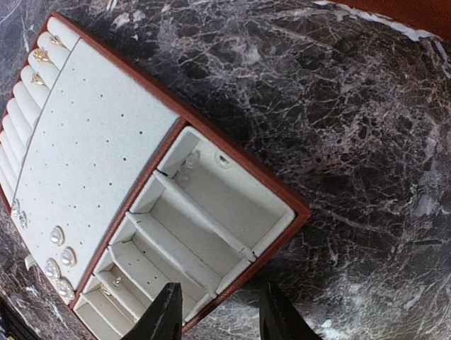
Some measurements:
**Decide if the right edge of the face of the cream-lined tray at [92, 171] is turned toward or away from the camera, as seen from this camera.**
Toward.

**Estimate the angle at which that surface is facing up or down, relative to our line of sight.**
Down by 3 degrees.

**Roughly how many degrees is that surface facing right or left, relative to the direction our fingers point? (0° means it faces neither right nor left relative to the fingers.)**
Left by 18 degrees.

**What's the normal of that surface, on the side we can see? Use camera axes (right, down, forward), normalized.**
(-0.28, 0.03, -0.96)

